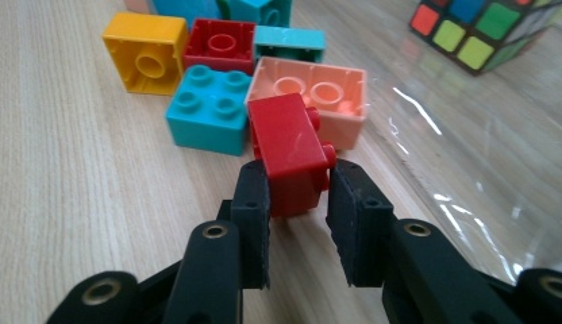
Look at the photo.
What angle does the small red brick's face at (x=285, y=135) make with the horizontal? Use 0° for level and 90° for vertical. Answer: 6°
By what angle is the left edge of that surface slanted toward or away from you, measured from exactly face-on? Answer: 0°
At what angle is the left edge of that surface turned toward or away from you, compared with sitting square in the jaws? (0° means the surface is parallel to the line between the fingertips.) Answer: Away by 2°
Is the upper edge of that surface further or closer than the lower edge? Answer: Further
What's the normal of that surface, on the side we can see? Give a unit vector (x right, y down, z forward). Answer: x=-0.02, y=-0.51, z=-0.86
